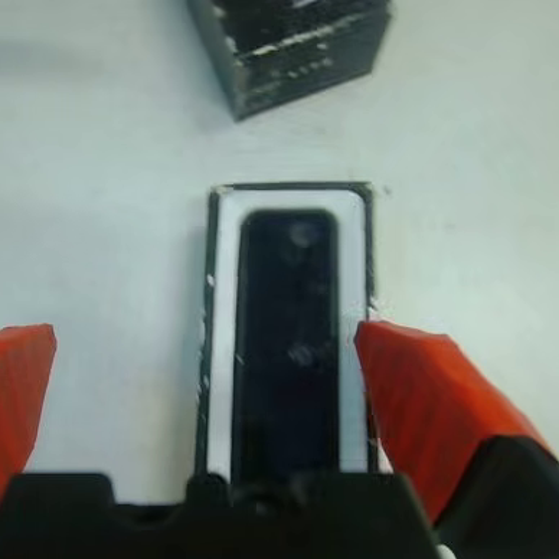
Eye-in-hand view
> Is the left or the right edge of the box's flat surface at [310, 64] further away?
the right edge
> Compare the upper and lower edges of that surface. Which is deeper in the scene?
the lower edge
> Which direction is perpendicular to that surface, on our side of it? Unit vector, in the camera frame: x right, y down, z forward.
(0.40, 0.84, -0.36)
